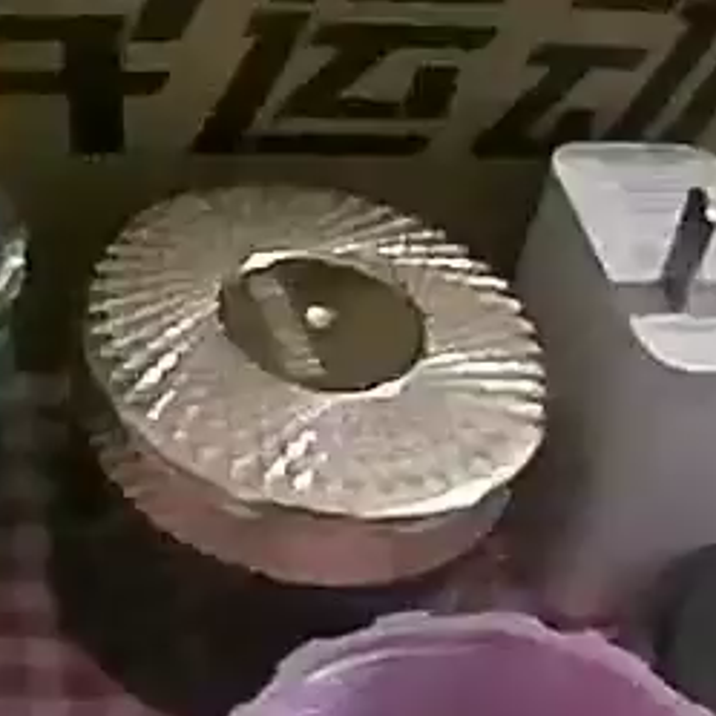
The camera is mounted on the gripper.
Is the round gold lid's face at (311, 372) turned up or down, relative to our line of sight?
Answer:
up
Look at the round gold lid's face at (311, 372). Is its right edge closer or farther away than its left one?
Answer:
farther away
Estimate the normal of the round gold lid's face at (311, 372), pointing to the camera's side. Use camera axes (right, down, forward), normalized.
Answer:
(0.18, -0.69, -0.71)
